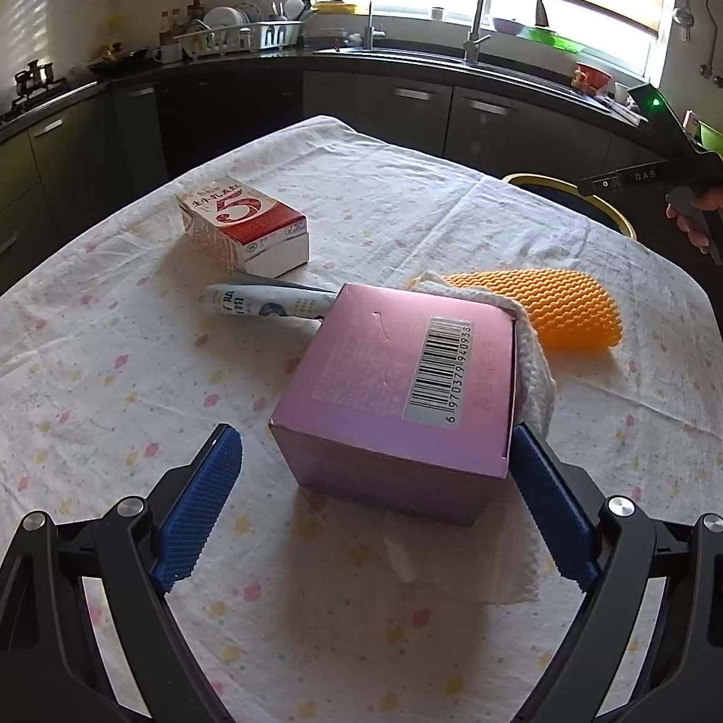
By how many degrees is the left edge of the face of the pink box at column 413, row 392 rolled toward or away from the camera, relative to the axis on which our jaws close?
4 degrees away.

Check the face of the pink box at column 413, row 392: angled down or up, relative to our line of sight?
Up.

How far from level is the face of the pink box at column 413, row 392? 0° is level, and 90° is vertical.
8 degrees.

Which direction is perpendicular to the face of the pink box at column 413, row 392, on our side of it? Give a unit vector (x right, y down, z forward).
(-0.07, -0.64, -0.76)

